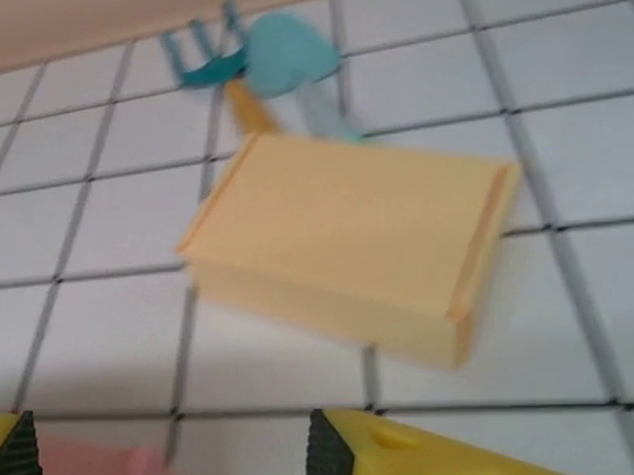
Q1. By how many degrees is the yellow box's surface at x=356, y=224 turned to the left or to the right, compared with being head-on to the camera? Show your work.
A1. Normal (right, down, forward): x=-0.14, y=-0.65, z=-0.75
Result: to the left by 8 deg

